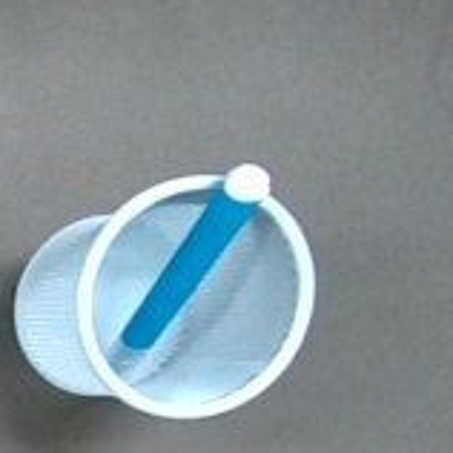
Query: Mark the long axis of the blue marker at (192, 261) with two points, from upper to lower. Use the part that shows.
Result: (259, 167) and (130, 348)
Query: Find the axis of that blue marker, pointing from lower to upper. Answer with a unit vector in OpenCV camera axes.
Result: [0.40, -0.62, -0.67]
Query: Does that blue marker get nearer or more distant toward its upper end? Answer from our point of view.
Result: Nearer.
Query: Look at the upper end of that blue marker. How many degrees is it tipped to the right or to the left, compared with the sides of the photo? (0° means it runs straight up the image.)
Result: To the right by 36°.
